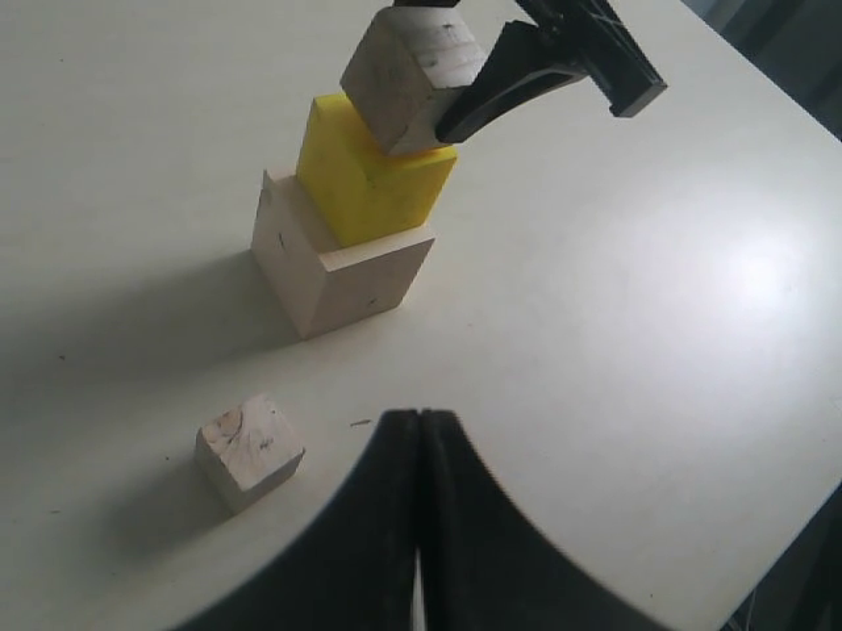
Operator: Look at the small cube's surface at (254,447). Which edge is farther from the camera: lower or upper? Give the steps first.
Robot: Normal (right, down, forward): (0.33, -0.53, -0.78)
Result: Upper.
